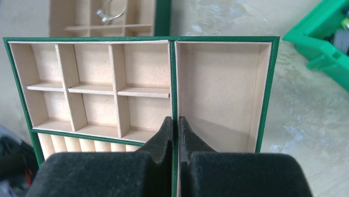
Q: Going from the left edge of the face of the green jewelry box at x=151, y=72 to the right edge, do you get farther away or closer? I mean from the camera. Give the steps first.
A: Normal (right, down, forward): x=-0.16, y=0.26, z=-0.95
Result: Closer.
